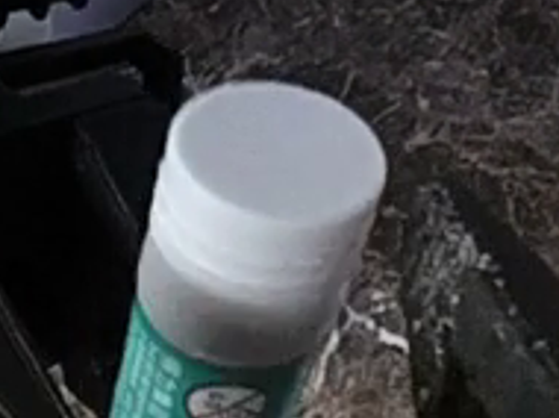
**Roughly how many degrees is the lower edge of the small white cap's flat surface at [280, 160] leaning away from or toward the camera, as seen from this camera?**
Toward by 40°

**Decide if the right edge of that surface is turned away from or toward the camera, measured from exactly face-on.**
Away

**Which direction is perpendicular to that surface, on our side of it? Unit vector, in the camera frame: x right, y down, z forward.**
x=0.19, y=-0.59, z=-0.78

